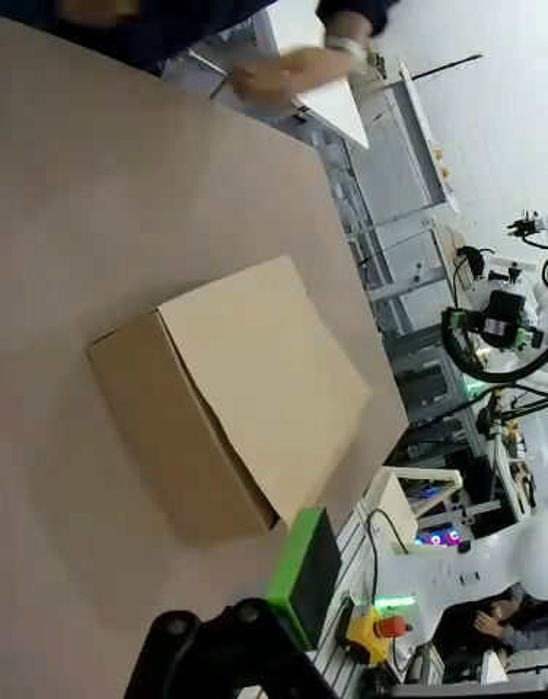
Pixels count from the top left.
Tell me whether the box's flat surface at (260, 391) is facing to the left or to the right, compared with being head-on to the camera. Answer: To the right
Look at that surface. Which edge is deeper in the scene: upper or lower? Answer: The upper edge
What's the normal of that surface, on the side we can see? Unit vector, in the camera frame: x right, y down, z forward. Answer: (0.82, -0.33, -0.47)
